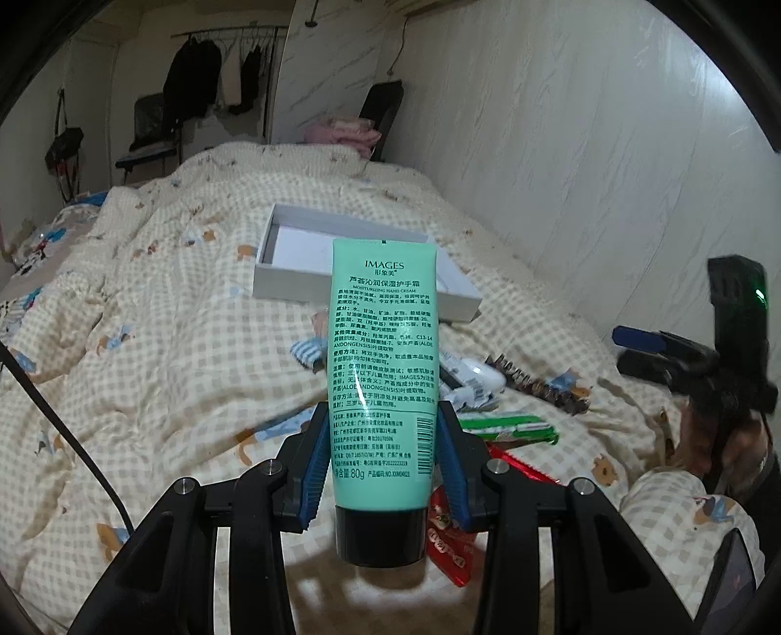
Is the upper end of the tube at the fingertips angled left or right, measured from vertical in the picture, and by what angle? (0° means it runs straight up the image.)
Right by 3°
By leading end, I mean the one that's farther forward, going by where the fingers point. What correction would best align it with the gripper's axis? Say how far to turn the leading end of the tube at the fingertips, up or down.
Turn it down by 58°
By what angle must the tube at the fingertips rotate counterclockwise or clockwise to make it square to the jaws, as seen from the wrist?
Turn it counterclockwise by 3°
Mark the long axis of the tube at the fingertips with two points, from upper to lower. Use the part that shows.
(390, 239) and (375, 567)
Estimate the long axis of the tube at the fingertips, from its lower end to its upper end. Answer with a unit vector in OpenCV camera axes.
x=0.04, y=-0.94, z=0.35
